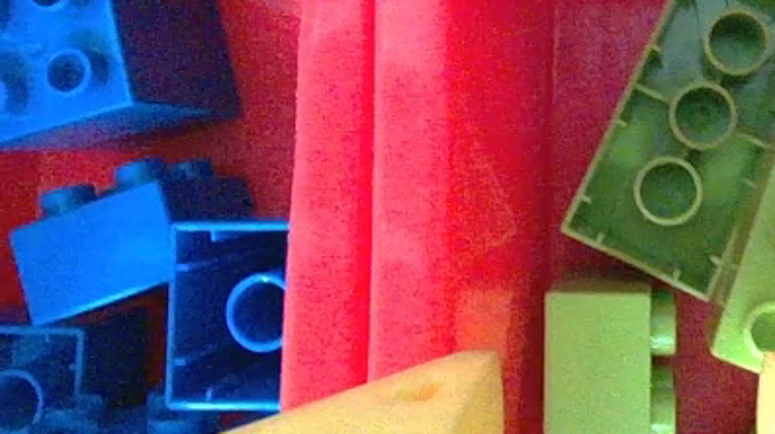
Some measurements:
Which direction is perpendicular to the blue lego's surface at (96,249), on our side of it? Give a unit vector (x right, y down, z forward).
x=-0.34, y=0.05, z=-0.94
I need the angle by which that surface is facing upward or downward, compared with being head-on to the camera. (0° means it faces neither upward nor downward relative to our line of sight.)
5 degrees down.
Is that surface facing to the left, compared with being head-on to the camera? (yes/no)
Yes.
